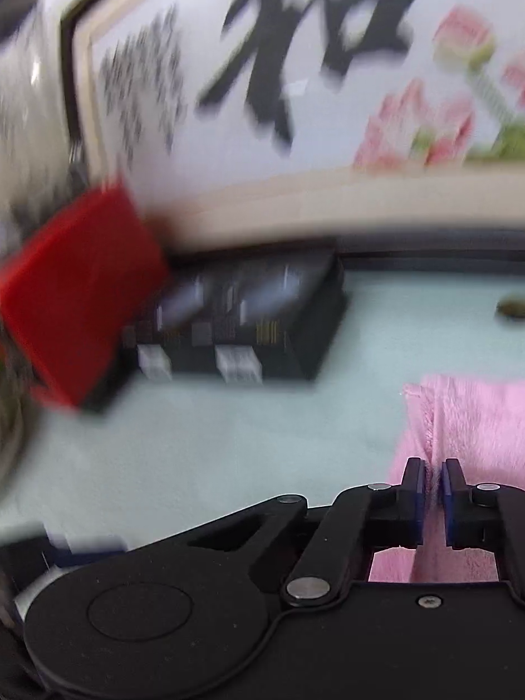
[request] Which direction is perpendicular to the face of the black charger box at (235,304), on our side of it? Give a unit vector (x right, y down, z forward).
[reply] (-0.42, -0.71, -0.57)
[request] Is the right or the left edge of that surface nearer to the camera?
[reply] the right edge
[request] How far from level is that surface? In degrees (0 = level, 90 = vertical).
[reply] 1°
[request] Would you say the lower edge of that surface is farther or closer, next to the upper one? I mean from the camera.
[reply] closer
